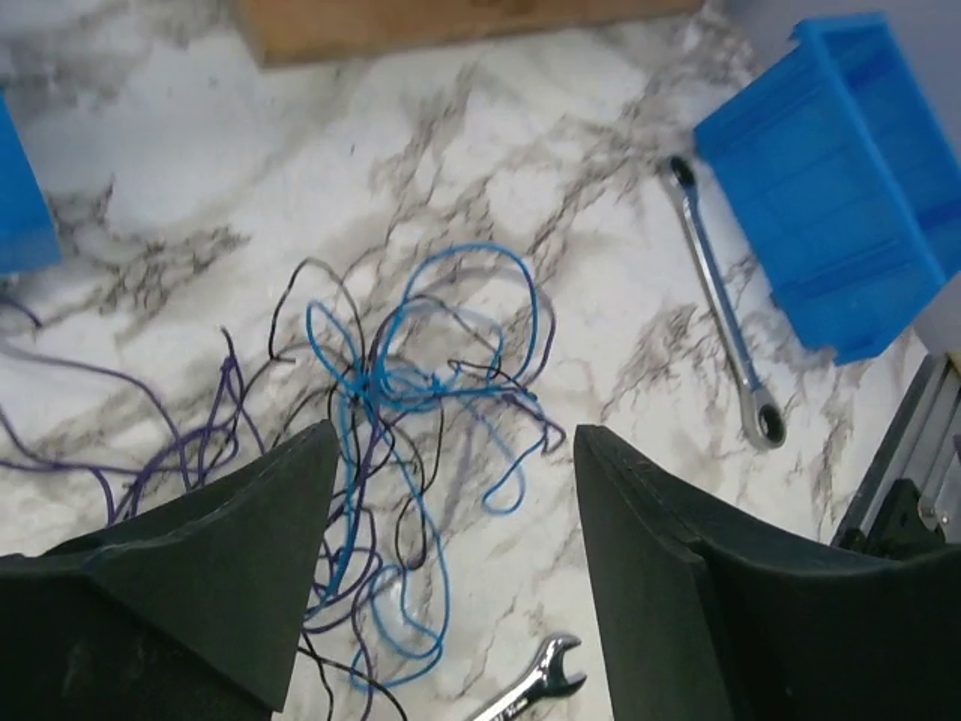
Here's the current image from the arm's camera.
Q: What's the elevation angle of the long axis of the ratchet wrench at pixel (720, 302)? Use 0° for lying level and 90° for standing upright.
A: 0°
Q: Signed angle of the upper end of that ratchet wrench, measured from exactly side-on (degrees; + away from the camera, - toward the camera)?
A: 8
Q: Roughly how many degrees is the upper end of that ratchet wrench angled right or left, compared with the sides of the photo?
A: left by 19°
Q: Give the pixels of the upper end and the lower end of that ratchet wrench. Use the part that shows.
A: (669, 157) and (771, 448)
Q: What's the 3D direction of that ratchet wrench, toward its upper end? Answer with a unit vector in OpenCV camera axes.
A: (-0.27, -0.95, 0.15)
